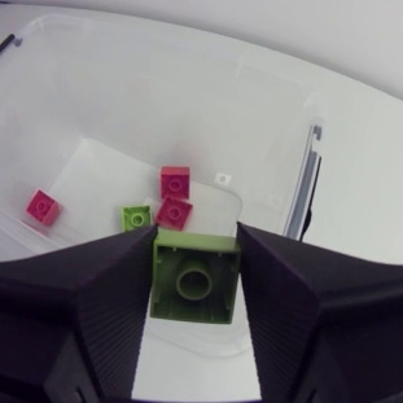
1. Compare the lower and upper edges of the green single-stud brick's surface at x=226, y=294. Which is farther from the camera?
lower
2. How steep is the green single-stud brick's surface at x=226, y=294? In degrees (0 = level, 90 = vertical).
32°
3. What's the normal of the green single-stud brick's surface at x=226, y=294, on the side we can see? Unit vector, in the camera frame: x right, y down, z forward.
x=-0.01, y=0.20, z=-0.98
